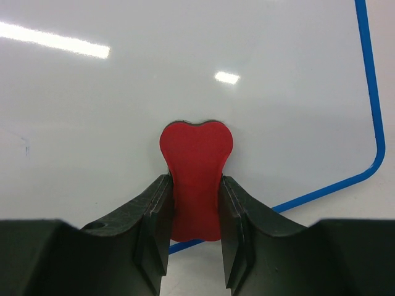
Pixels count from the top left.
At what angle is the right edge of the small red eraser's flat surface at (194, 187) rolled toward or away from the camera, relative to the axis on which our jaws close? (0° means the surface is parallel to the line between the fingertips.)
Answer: 2° away from the camera.
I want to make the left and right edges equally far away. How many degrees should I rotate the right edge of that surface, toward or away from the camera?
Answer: Turn it 3° toward the camera.
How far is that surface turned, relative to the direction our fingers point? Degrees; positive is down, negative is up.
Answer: -38
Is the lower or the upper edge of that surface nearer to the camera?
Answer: The upper edge.
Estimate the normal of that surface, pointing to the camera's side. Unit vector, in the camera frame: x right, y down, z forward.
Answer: [0.05, 0.21, -0.98]
